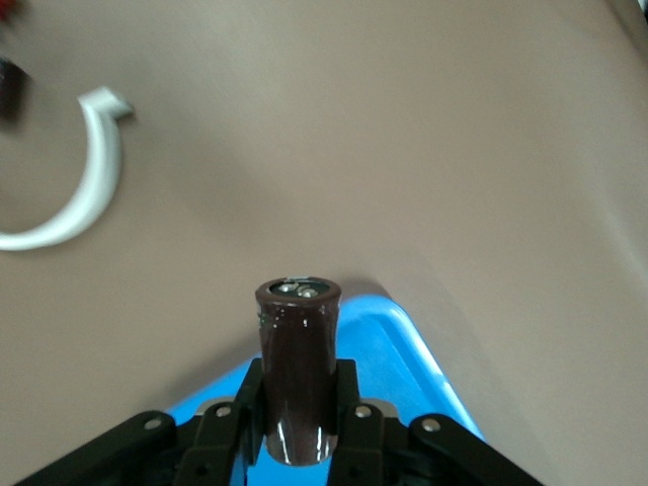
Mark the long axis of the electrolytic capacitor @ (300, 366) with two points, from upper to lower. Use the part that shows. (299, 277) and (302, 466)
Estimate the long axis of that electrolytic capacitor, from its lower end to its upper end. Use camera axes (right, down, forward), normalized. x=0.00, y=-0.98, z=-0.19
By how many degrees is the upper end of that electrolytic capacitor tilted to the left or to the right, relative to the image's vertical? 1 deg left
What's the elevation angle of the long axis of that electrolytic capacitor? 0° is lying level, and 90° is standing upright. 6 deg
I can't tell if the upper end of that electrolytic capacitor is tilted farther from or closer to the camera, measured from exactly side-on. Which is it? closer
